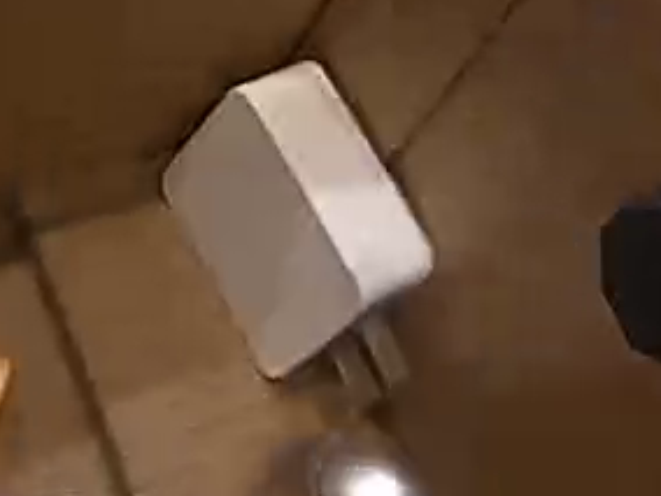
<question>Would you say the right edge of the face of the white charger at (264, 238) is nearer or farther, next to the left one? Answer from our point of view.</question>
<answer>nearer</answer>
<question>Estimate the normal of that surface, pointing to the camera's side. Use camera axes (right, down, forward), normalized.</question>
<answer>[-0.70, 0.32, -0.63]</answer>
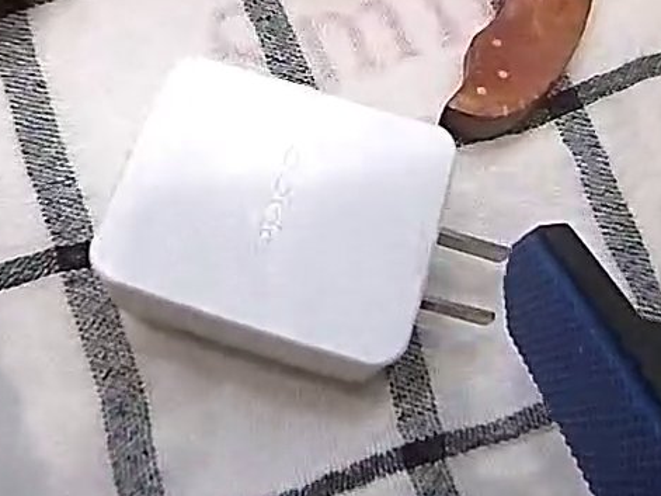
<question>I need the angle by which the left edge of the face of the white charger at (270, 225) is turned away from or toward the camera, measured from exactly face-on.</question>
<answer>3° toward</answer>
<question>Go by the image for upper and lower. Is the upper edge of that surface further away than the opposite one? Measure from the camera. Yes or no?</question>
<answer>yes</answer>
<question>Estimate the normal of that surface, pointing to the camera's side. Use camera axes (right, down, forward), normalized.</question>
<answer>[0.12, -0.26, -0.96]</answer>
